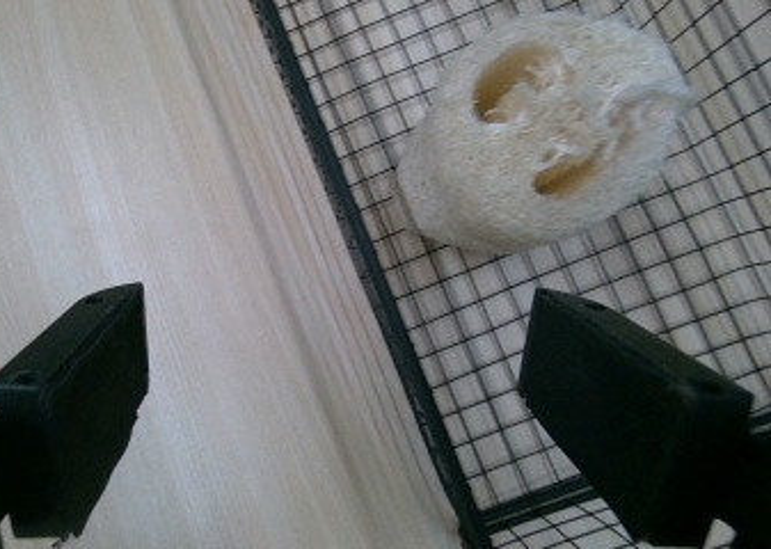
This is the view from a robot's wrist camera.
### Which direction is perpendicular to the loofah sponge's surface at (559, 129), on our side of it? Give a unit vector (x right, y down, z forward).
[-0.09, 0.01, -1.00]

